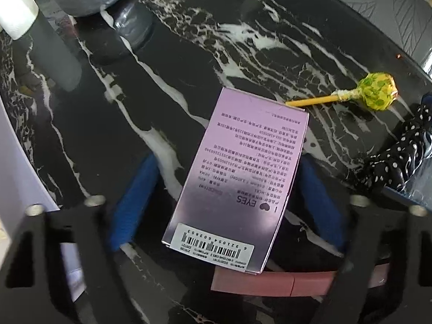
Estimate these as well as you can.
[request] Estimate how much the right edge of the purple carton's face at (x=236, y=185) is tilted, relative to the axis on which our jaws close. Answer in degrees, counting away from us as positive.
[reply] 1
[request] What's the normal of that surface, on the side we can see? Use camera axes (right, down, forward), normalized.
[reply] x=-0.01, y=-0.16, z=-0.99
